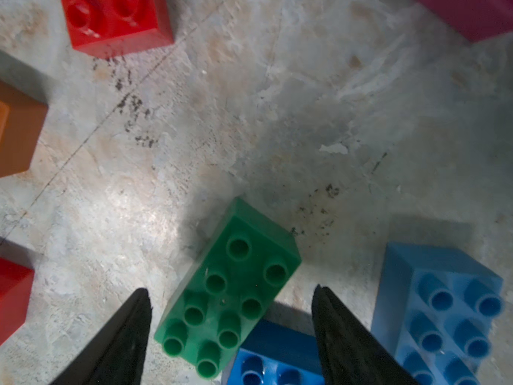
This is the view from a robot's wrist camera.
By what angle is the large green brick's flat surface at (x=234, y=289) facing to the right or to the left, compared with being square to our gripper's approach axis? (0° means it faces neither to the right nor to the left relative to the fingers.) 5° left
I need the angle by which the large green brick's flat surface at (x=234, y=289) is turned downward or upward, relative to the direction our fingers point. 13° up
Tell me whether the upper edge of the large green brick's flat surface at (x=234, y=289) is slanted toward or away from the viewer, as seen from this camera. toward
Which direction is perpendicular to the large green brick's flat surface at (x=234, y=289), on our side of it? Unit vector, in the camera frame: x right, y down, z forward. (0.04, 0.34, -0.94)
